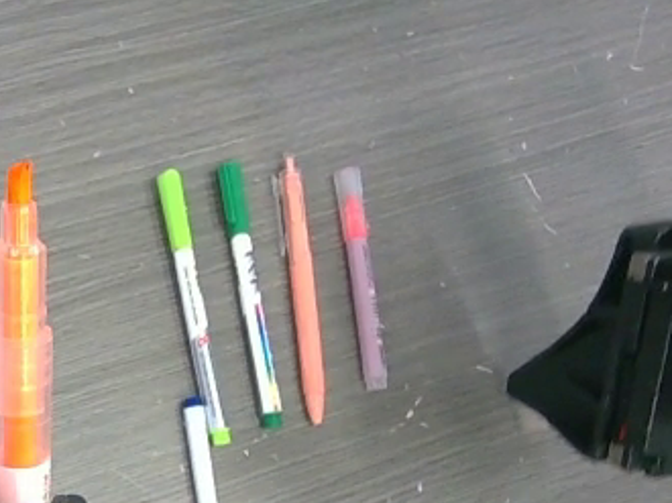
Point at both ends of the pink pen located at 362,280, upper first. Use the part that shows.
345,168 and 377,390

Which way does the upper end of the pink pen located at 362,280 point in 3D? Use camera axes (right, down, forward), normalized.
[-0.15, -0.94, 0.31]

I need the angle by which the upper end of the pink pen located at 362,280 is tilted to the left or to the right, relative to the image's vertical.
8° left.

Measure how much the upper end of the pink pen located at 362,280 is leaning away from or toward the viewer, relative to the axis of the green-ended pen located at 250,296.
3° away.

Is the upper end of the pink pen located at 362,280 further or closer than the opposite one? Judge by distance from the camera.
Further.

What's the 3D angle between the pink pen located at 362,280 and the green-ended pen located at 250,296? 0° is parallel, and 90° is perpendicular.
4°.

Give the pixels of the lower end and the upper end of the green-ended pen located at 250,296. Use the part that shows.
273,427 and 226,162

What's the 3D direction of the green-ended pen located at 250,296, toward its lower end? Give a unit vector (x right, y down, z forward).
[0.20, 0.94, -0.26]

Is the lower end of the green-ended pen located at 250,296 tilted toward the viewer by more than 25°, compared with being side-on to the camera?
No.

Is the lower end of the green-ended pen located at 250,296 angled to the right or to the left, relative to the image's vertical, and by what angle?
10° right.

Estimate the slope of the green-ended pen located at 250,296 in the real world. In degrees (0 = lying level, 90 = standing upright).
0°.

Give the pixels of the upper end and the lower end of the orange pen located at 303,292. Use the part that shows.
287,156 and 318,424

